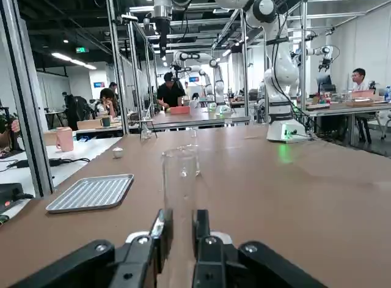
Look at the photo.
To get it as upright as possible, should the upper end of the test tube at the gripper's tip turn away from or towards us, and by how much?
turn it 10 deg towards us
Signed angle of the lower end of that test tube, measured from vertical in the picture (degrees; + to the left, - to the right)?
-1
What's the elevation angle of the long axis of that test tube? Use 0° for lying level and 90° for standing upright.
79 deg
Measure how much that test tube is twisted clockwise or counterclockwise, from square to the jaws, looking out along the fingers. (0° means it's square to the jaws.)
1 deg CCW
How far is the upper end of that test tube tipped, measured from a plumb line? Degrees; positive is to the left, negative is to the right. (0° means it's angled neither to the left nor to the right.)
-4
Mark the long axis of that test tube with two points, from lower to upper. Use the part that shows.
x=183, y=287 and x=179, y=147
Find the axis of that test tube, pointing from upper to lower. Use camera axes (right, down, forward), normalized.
[0.02, 1.00, 0.03]
